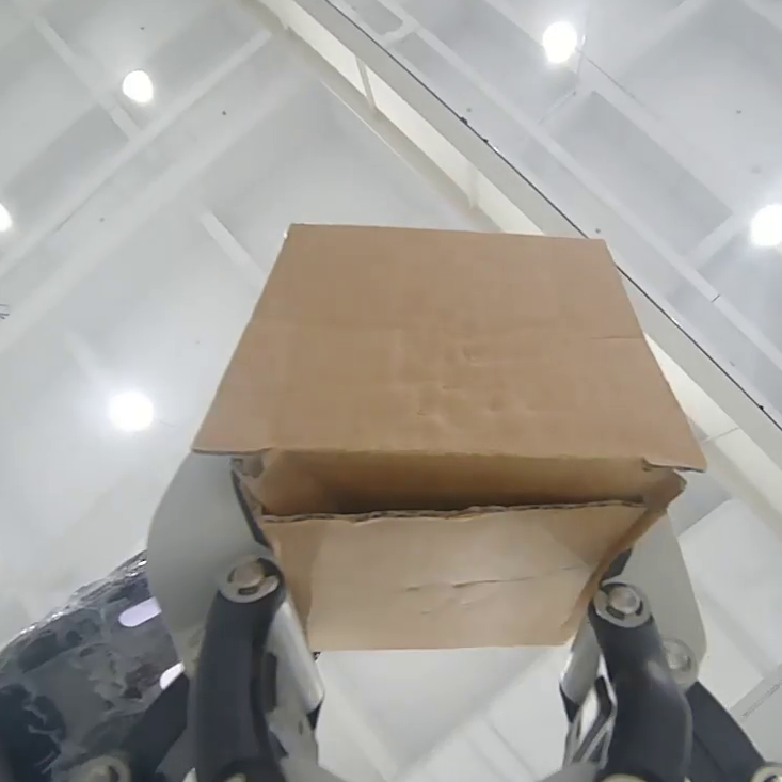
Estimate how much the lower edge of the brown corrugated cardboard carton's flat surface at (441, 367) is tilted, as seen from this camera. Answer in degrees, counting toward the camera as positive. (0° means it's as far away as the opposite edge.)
52

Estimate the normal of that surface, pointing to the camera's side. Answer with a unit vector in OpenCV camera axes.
(-0.01, -0.76, -0.66)

